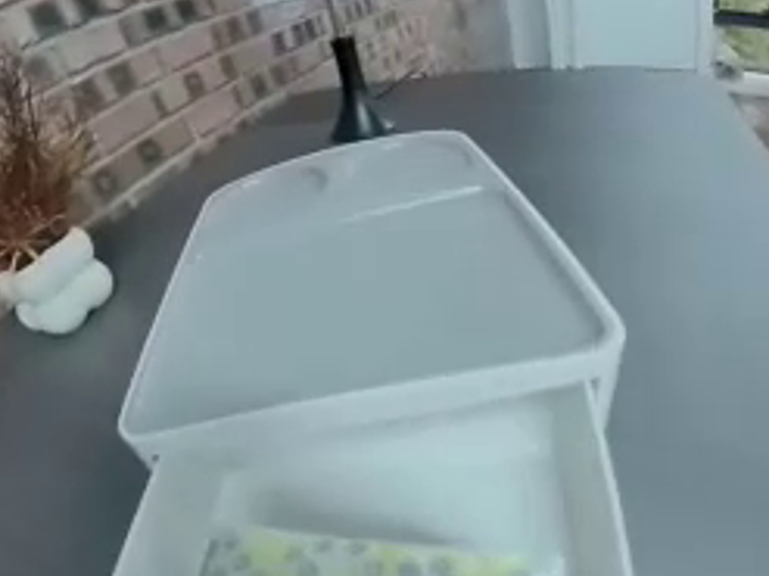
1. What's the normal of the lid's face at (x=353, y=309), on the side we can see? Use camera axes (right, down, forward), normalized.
(-0.16, -0.80, -0.57)
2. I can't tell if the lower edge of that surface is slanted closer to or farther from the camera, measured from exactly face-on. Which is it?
closer
